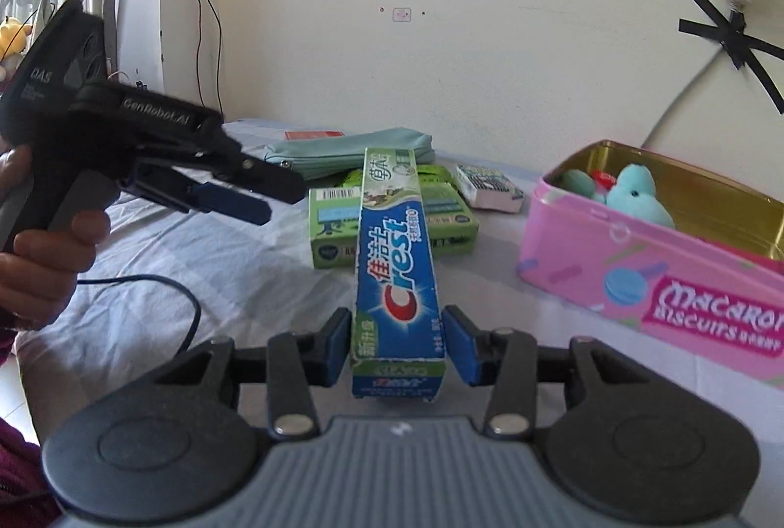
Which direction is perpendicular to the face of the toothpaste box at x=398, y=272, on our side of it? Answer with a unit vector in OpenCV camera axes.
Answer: (0.05, -0.72, -0.69)
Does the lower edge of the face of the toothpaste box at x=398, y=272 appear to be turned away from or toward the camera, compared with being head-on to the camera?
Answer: toward the camera
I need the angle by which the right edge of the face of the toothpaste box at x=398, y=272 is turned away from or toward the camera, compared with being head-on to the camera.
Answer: away from the camera by 5 degrees
